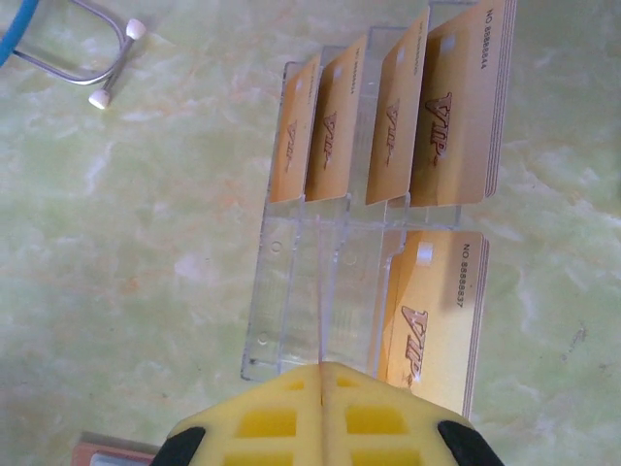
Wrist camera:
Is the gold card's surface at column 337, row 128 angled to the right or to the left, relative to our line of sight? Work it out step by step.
Normal (right, down, forward): x=-0.88, y=-0.17, z=-0.45
Result: To the left

